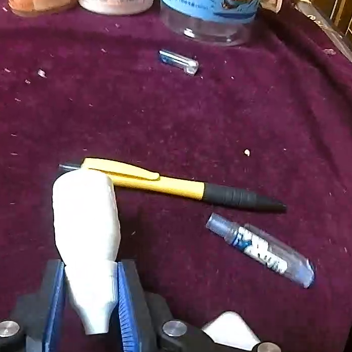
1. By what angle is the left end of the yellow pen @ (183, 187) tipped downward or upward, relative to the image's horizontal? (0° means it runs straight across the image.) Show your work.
Ends: left (79, 166); right (285, 210)
Result: 12° up
